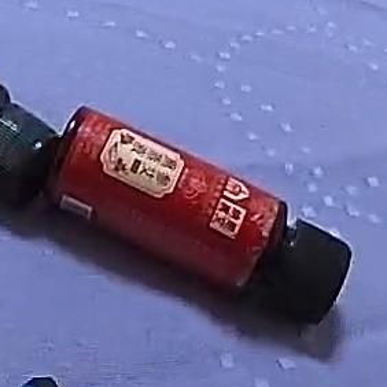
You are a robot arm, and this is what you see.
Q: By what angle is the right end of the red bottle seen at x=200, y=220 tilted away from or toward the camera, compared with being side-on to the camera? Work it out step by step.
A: Ends: right x=338, y=295; left x=57, y=147
Axis, left to right (right, down, forward): (0.90, 0.44, 0.01)
Result: 2 degrees away from the camera.
